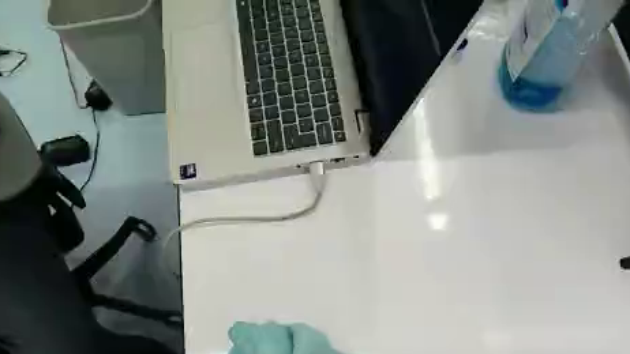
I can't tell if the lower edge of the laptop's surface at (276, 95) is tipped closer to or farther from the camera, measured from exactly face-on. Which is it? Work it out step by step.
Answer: Normal (right, down, forward): (0.01, -0.60, -0.80)
Result: closer to the camera
